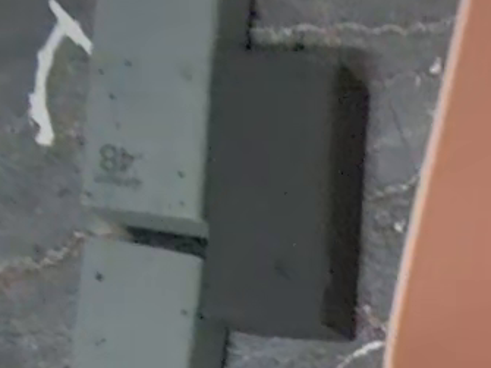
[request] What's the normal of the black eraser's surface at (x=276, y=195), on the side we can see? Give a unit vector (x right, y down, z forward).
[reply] (-0.58, -0.36, -0.73)
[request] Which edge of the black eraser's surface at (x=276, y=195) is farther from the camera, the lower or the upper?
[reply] The upper edge.
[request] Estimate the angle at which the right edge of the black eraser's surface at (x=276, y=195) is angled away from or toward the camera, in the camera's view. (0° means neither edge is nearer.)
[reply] Toward the camera by 37°.
